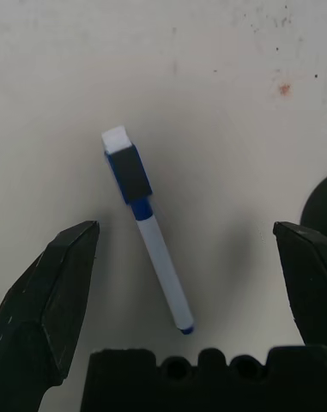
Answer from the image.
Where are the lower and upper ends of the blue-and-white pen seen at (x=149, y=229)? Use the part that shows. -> (x=188, y=333) and (x=113, y=129)
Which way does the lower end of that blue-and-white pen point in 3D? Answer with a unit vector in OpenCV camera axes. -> (0.28, 0.85, 0.45)
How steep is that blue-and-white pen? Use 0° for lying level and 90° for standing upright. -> 6 deg
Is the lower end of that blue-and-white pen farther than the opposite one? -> Yes
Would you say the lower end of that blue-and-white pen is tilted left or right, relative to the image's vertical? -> Right
